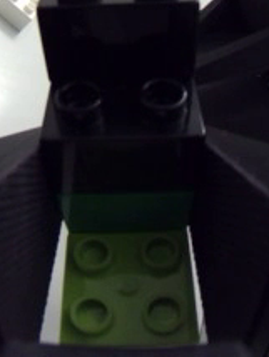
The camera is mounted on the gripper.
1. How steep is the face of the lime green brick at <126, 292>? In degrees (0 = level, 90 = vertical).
48°
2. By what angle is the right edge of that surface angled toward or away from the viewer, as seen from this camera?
Toward the viewer by 3°
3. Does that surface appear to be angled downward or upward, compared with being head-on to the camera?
Upward
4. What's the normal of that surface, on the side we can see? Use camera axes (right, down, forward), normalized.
x=-0.04, y=-0.61, z=-0.79
